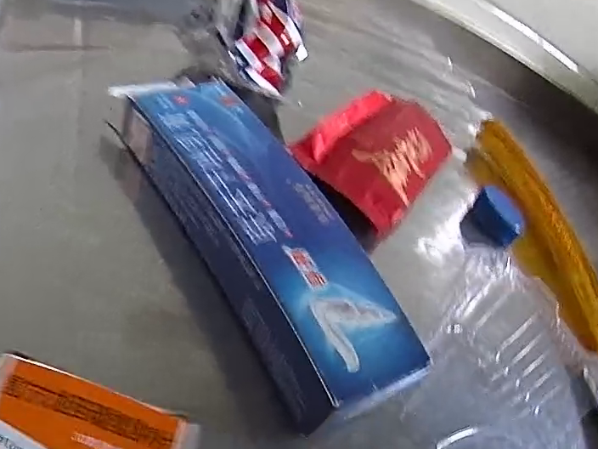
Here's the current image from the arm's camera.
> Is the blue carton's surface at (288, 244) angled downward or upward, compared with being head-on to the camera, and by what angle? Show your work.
Normal (right, down, forward): x=0.31, y=-0.67, z=-0.67
Result: up by 43 degrees
